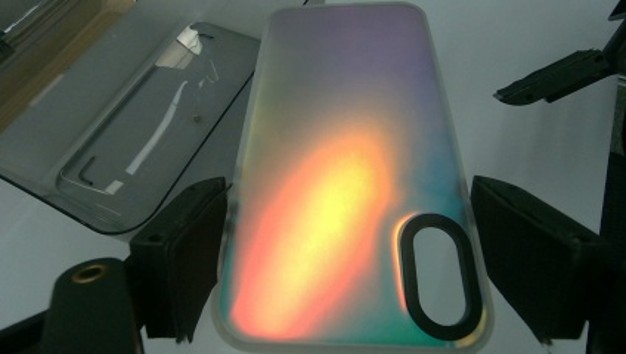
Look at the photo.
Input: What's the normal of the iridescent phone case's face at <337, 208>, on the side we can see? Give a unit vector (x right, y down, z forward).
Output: x=-0.04, y=-0.49, z=-0.87
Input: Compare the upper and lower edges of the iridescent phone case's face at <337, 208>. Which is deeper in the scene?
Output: Upper.
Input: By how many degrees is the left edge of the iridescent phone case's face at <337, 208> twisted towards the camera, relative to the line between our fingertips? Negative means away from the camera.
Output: -2
